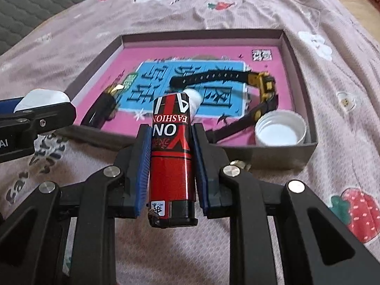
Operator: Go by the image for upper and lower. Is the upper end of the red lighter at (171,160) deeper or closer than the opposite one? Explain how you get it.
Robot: Ends: upper (171,92); lower (172,228)
Axis, lower to upper (right, down, forward): [-0.05, -0.89, 0.46]
Result: deeper
